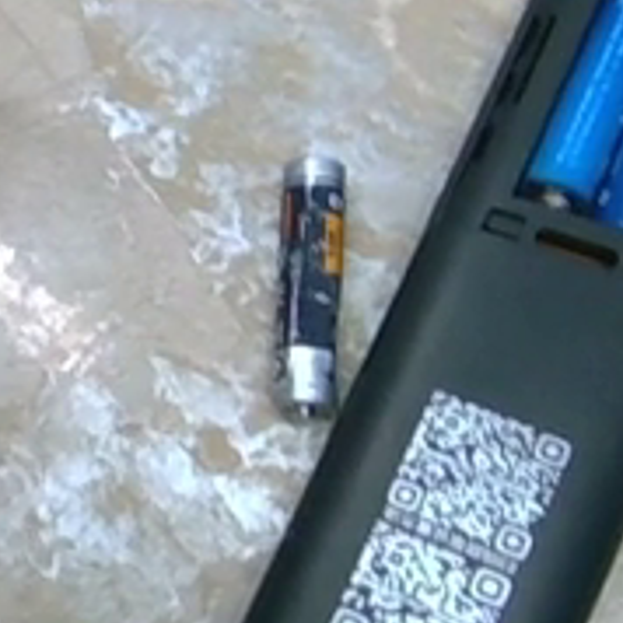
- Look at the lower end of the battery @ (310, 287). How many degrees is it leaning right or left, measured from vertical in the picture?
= Left by 4 degrees
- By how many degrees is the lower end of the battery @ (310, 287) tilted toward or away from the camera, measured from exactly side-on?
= Toward the camera by 18 degrees
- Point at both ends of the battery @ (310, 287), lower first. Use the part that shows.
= (301, 418) and (318, 155)
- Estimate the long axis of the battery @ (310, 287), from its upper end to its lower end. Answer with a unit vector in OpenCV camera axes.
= x=-0.07, y=0.95, z=-0.30
